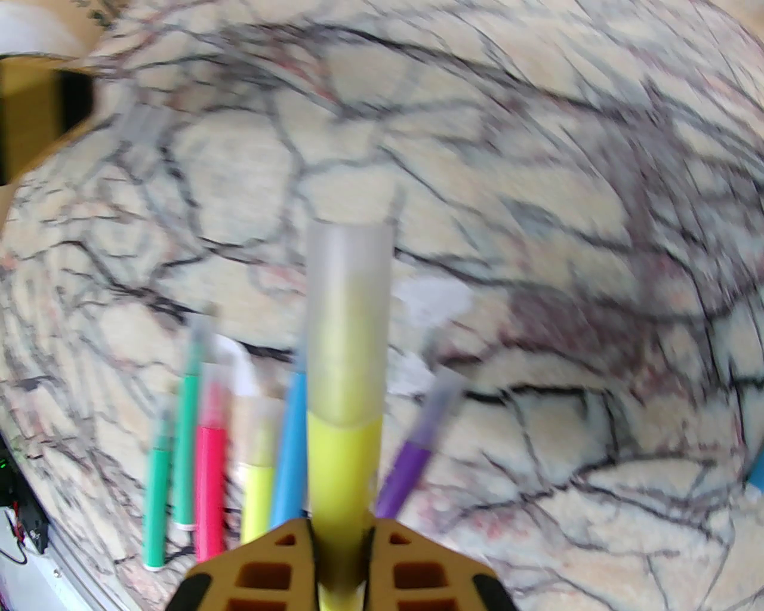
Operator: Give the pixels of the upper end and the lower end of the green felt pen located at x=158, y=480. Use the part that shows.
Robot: x=170, y=387 and x=152, y=571
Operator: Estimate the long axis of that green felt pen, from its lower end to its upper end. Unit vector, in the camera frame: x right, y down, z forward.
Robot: [0.18, -0.97, 0.17]
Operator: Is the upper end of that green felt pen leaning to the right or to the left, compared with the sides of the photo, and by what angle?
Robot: 6° to the right
